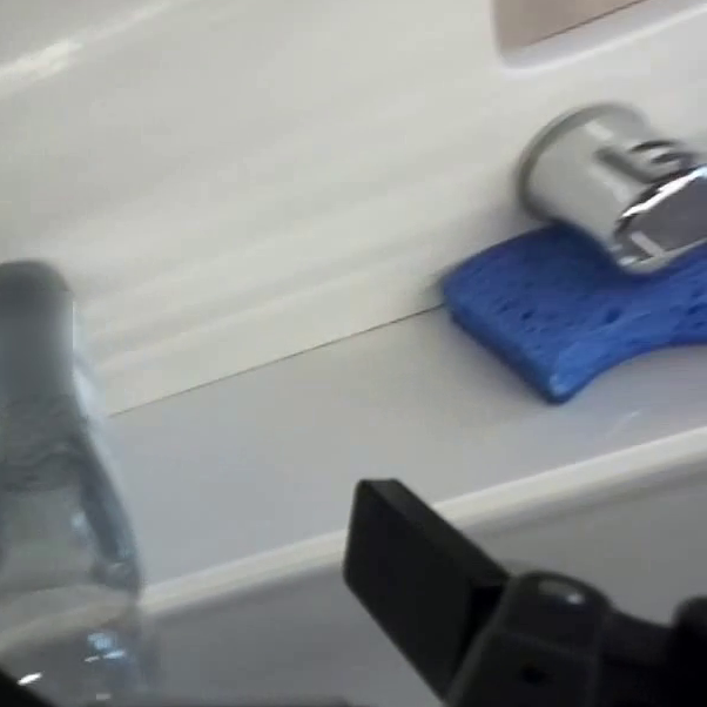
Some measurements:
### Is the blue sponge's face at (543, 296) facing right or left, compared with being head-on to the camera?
Left.

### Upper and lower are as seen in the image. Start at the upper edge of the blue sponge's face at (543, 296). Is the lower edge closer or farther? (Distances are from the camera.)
Closer.

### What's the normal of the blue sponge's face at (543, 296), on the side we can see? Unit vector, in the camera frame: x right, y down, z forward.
[-0.34, -0.61, -0.71]

